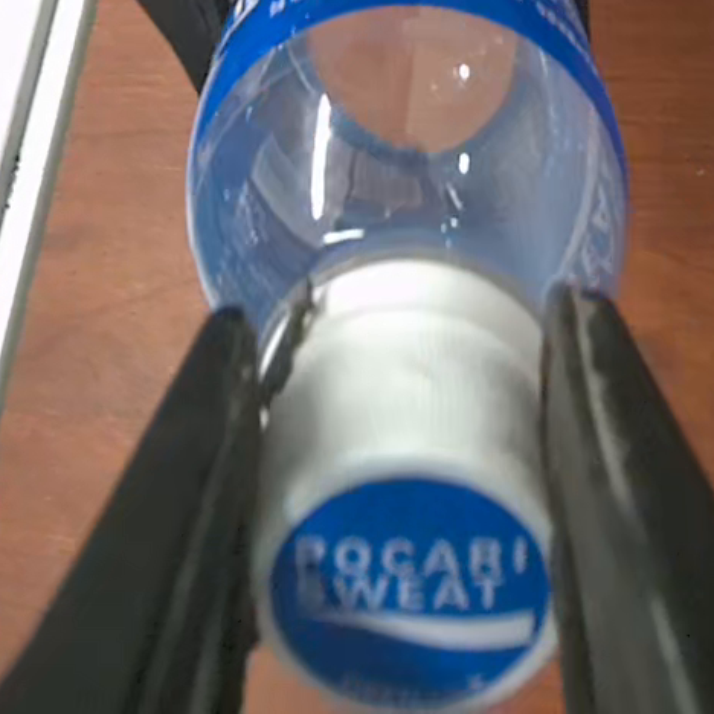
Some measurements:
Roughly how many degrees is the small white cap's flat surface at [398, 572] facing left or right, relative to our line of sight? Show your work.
Normal (right, down, forward): [-0.09, 0.65, -0.75]
Result: left by 5°

